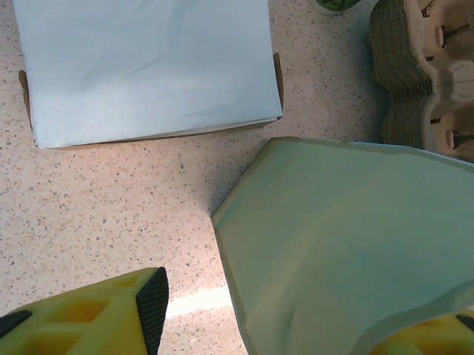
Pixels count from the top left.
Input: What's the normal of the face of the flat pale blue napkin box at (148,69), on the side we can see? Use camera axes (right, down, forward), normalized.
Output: x=0.20, y=0.05, z=-0.98
